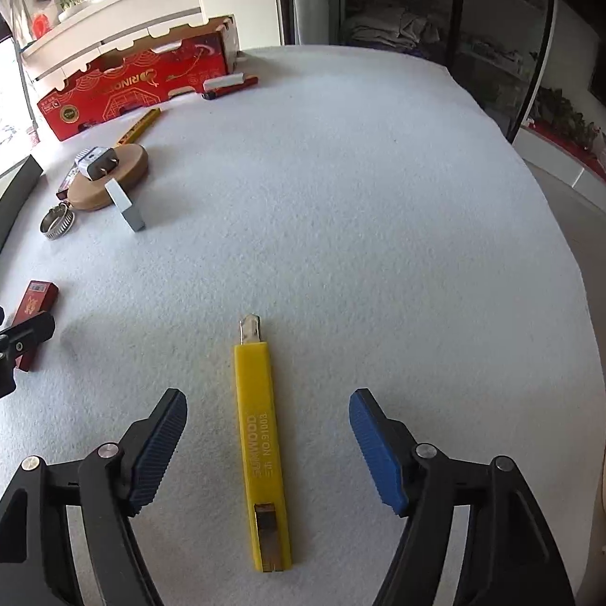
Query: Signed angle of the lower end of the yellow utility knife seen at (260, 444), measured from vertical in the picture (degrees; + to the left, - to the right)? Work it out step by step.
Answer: Ends: lower (274, 571); upper (248, 314)
Result: -6
